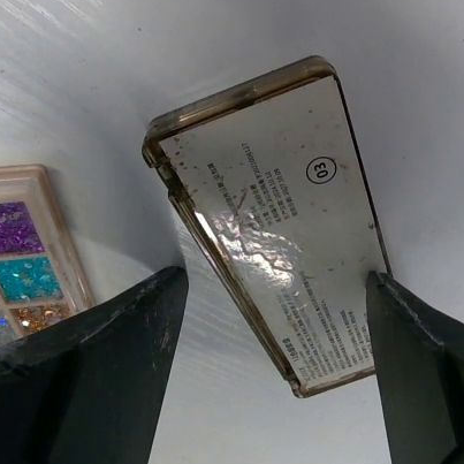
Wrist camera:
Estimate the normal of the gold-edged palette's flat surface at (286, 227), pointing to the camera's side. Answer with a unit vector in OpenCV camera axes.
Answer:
x=0.06, y=0.61, z=-0.79
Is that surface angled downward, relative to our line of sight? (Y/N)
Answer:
Y
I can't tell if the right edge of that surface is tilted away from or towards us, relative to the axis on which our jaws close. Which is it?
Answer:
away
